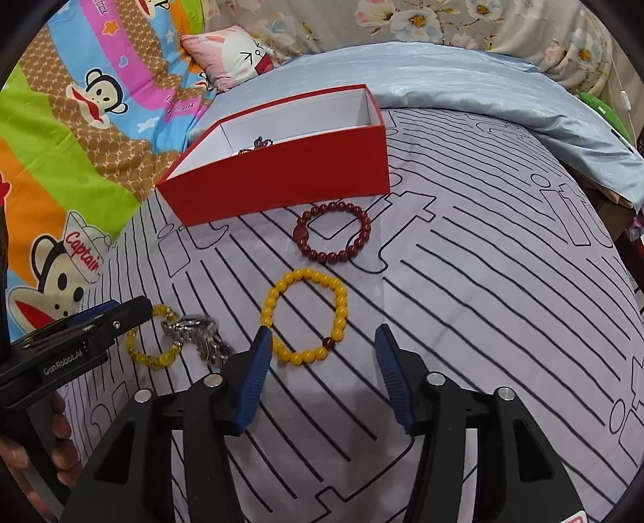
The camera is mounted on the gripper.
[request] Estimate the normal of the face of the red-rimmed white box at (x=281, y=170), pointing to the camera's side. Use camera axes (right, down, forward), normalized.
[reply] x=-0.05, y=0.80, z=-0.59
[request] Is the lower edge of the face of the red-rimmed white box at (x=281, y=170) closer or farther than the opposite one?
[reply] farther
